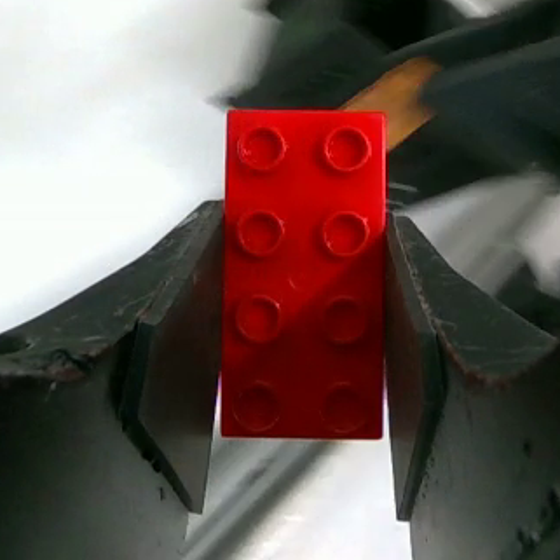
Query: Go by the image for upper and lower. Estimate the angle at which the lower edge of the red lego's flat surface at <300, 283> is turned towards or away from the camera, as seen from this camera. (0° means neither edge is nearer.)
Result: 3° away from the camera
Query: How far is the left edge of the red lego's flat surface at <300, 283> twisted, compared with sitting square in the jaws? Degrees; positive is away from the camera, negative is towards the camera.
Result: 0
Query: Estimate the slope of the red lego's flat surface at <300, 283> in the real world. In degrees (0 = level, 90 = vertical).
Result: 42°
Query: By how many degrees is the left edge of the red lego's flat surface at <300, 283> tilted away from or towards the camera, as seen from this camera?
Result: 3° away from the camera
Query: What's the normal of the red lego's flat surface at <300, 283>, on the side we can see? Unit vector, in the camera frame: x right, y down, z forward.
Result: x=-0.08, y=0.05, z=-1.00
